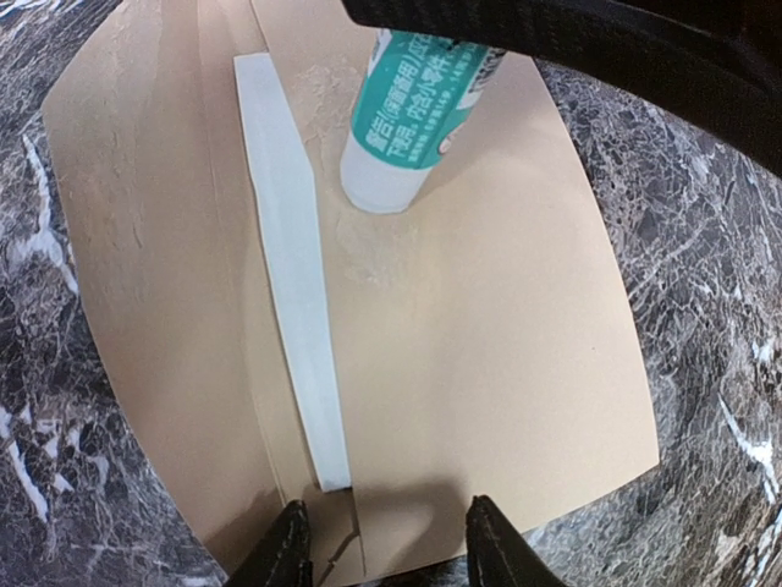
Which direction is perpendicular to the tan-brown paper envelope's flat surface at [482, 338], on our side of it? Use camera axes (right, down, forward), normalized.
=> [0.14, -0.17, -0.98]
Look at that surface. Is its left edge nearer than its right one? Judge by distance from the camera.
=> Yes.
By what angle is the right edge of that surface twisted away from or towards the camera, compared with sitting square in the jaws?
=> Away by 8 deg.
